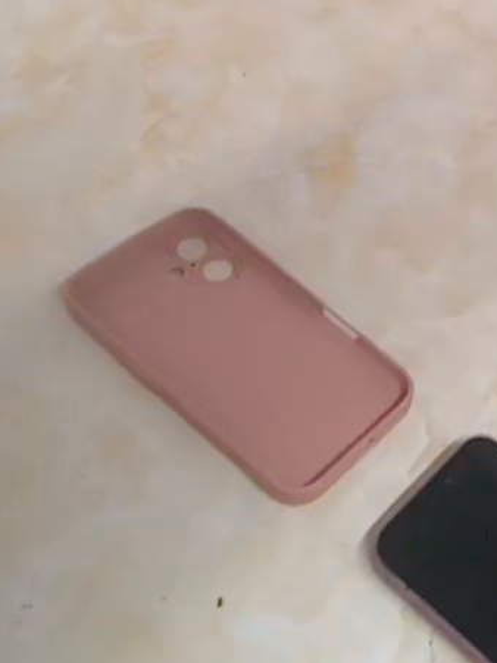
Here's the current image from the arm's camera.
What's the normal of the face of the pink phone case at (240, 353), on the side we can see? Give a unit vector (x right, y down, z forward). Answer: (0.00, -0.63, -0.78)
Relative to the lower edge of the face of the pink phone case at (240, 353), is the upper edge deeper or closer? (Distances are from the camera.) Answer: deeper
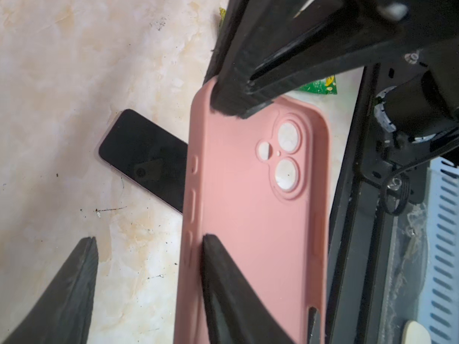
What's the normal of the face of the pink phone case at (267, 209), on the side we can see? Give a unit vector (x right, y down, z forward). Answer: (0.59, 0.04, -0.81)
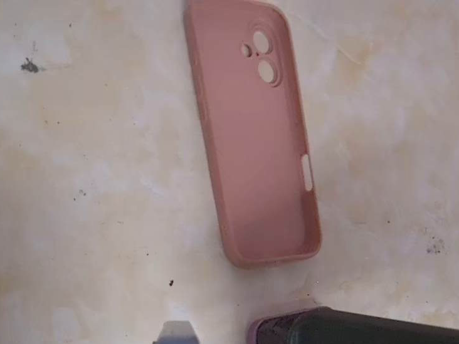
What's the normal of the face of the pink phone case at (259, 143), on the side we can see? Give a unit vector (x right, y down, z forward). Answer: (0.57, -0.37, -0.73)
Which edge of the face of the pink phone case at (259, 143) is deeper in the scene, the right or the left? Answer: right
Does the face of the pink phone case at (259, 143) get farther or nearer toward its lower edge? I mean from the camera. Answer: nearer
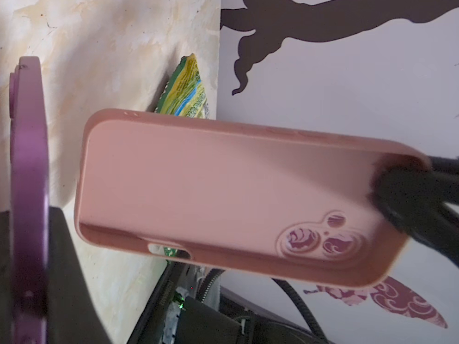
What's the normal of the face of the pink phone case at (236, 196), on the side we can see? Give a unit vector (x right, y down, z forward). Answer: (0.34, 0.61, -0.71)
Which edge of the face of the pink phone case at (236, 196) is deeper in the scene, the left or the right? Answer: right
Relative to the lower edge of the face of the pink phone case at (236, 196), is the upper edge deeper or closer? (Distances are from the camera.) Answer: closer
